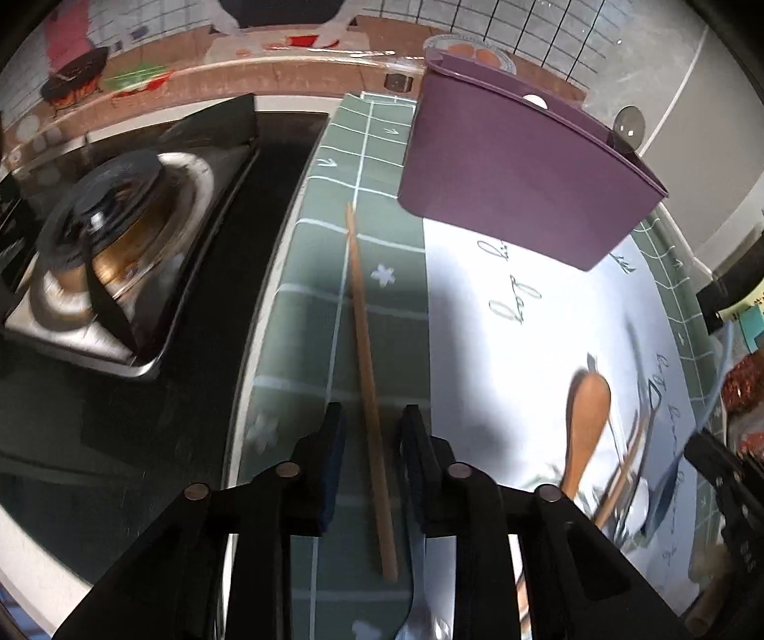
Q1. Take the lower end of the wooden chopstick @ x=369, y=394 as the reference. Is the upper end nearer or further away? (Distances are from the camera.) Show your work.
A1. Ends: upper x=349, y=204; lower x=392, y=581
Axis, lower to upper (right, down, forward): (-0.13, -0.88, 0.45)
Result: further away

